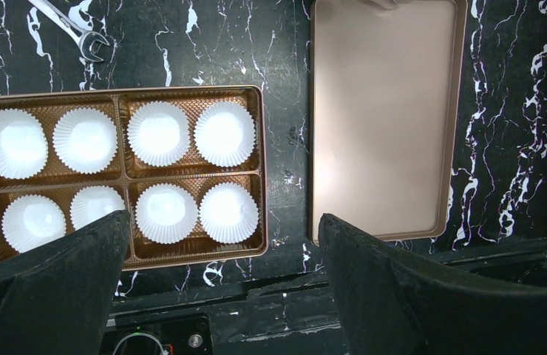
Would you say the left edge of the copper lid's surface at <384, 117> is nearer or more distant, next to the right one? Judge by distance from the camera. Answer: Nearer
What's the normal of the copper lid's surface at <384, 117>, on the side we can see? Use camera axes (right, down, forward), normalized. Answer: [0.26, 0.18, -0.95]
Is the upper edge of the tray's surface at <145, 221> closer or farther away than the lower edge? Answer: Closer
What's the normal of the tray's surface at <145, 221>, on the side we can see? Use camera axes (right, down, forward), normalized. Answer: [0.24, 0.17, -0.95]
